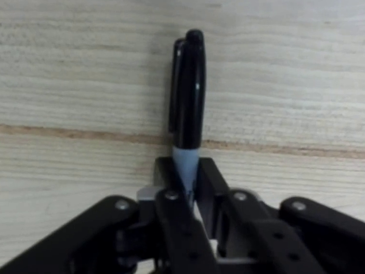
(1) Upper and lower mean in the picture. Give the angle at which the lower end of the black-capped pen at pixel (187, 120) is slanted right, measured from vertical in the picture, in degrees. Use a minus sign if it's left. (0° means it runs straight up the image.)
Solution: -1
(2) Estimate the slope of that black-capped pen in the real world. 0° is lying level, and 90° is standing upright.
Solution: 2 deg
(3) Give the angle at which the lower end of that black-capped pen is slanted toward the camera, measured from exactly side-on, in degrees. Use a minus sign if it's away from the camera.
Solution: -13
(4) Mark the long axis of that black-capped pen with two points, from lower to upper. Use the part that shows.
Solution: (185, 208) and (189, 29)
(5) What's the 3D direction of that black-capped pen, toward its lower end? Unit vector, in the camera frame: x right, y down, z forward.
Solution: x=-0.01, y=0.96, z=0.26
